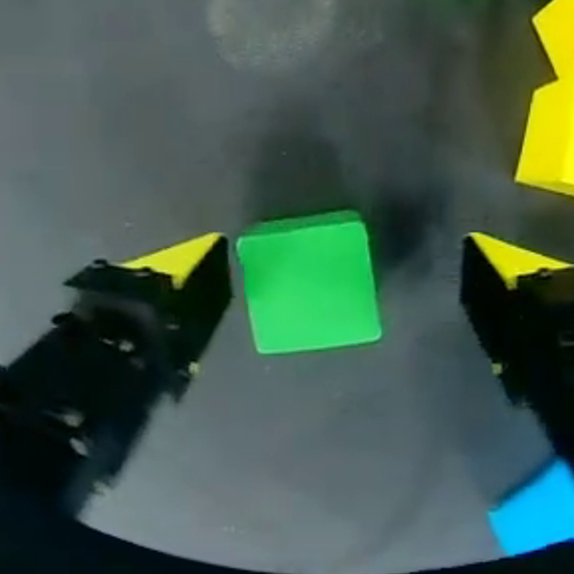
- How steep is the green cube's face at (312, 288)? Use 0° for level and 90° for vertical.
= 1°
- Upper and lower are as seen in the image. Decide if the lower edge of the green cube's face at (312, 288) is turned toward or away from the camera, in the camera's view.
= away
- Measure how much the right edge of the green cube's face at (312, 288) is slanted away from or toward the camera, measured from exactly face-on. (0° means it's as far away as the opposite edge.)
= 6° toward
